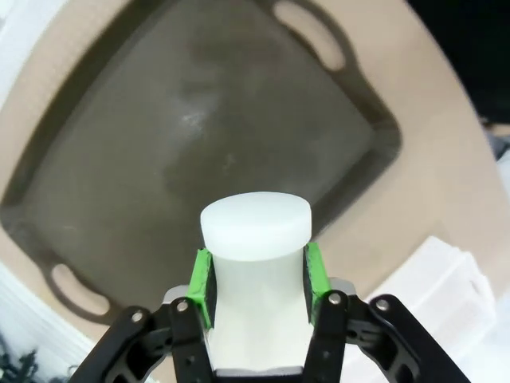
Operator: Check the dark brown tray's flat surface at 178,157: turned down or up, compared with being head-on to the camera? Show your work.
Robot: Normal (right, down, forward): x=0.09, y=0.29, z=-0.95
Result: down
